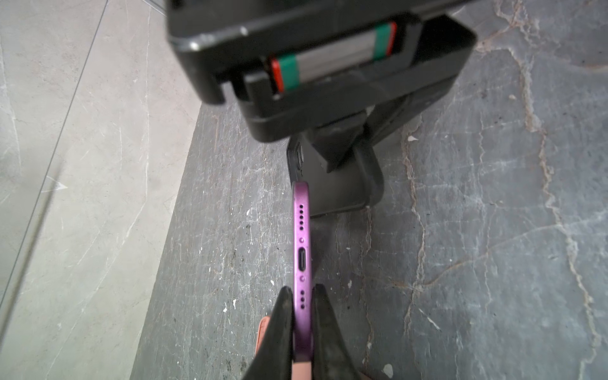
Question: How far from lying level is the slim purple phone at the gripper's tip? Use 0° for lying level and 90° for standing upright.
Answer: 6°

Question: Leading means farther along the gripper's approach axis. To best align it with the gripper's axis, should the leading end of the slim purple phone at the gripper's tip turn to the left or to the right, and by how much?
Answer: 0°

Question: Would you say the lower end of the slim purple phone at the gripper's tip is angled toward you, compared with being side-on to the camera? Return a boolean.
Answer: true

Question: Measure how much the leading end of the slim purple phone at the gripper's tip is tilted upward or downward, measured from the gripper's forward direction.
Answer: 35° upward

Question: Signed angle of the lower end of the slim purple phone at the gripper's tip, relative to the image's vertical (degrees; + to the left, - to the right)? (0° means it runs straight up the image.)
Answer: 0

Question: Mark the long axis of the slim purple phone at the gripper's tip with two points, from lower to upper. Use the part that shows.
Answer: x=303, y=361 and x=302, y=182

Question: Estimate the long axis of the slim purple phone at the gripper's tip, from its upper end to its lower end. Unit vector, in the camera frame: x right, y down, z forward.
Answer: [0.01, 0.90, -0.43]

